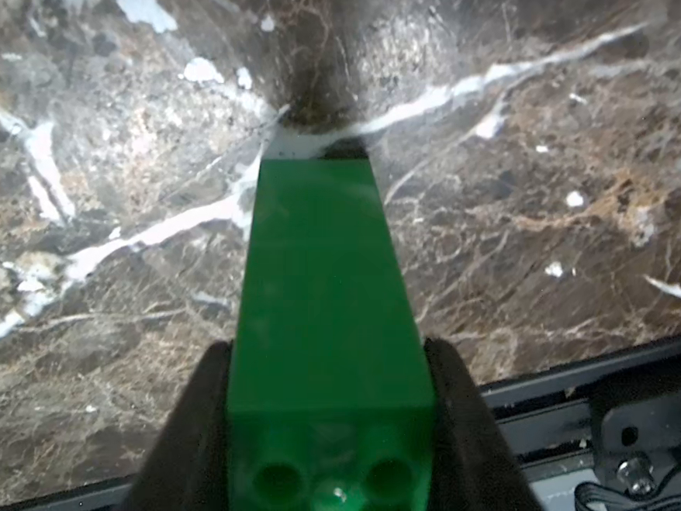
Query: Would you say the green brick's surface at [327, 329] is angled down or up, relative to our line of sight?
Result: up
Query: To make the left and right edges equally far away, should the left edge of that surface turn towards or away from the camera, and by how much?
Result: turn it away from the camera by 3°
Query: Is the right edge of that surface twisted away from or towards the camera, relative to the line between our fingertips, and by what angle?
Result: away by 1°
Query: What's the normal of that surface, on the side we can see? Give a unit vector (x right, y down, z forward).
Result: [0.04, -0.84, -0.55]
